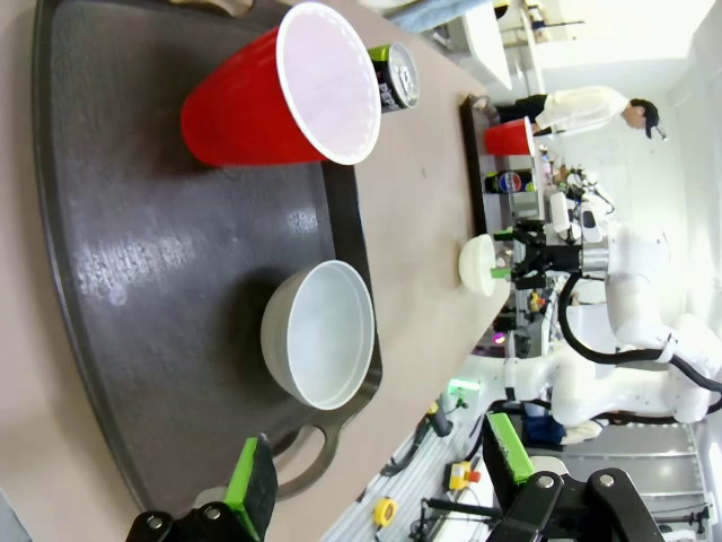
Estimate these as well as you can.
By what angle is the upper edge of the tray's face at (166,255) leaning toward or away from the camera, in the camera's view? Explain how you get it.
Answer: Normal (right, down, forward): (0.86, -0.02, -0.52)
Result: 3° away
